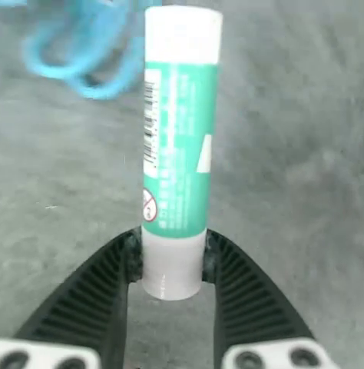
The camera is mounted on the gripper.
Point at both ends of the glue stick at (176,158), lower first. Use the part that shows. (169,300) and (183,6)
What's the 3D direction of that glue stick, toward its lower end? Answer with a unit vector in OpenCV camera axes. x=-0.05, y=0.95, z=0.32
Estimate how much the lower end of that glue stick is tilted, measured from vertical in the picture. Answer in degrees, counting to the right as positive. -3
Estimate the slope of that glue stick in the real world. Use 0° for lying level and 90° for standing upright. 8 degrees
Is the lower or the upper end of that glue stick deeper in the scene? the lower end
